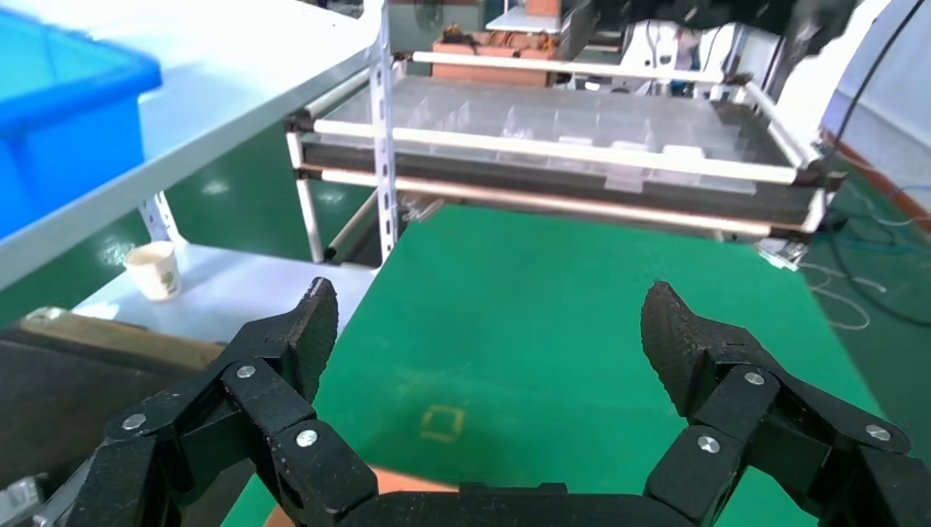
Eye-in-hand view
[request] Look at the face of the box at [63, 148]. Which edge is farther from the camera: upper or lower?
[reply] The lower edge
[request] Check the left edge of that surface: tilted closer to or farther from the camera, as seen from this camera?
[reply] Closer to the camera
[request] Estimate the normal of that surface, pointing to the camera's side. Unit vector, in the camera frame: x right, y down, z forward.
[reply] [0.92, 0.38, 0.03]
